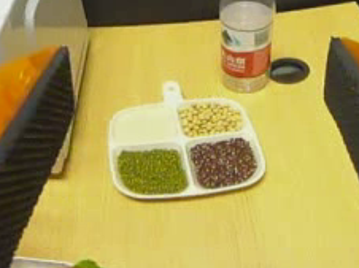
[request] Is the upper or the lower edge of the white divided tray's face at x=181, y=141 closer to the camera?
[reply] the lower edge
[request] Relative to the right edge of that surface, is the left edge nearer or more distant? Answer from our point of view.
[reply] more distant
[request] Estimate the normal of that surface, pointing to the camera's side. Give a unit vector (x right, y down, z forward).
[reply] (-0.13, -0.53, -0.84)
